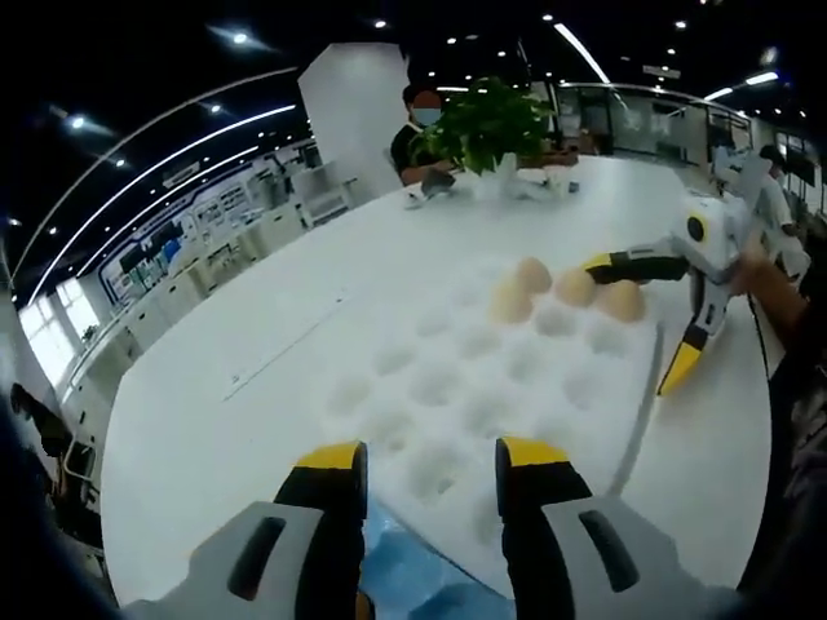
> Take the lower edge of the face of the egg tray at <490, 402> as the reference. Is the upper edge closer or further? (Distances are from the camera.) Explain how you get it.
Normal (right, down, forward): x=-0.24, y=-0.80, z=-0.55
Result: further
